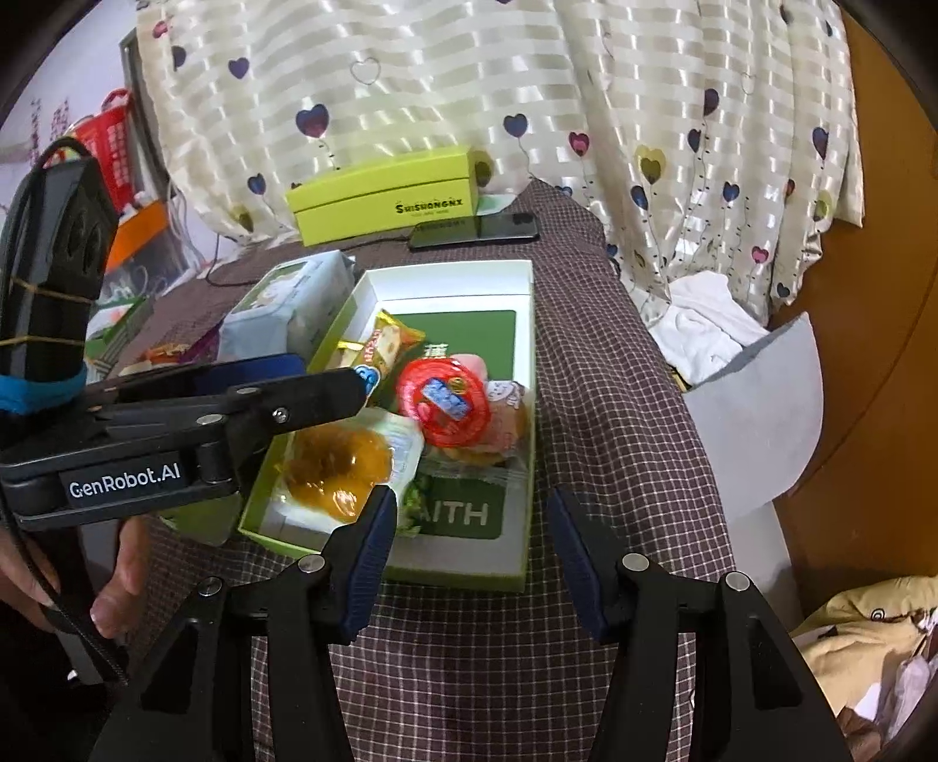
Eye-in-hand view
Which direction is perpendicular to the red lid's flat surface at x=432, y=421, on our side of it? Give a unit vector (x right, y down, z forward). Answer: [-0.19, 0.08, -0.98]
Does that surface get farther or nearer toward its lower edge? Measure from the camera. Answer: Farther
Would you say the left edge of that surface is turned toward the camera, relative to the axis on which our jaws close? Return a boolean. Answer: False
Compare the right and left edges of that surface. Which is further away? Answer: Left
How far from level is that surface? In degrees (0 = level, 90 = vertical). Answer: 48 degrees
